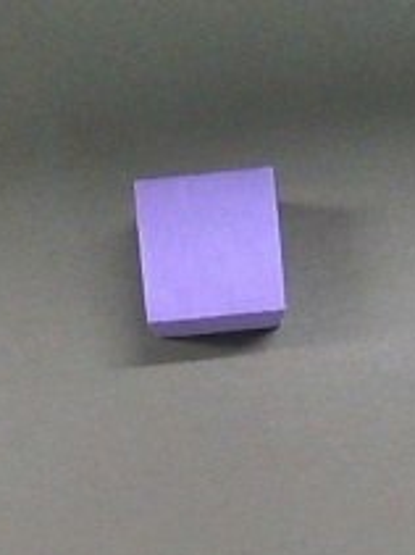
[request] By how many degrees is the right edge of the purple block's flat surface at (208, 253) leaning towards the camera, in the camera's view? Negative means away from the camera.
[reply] 4
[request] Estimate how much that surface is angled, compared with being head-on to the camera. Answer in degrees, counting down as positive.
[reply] -10
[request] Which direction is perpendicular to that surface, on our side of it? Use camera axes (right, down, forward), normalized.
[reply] (-0.07, -0.16, -0.99)
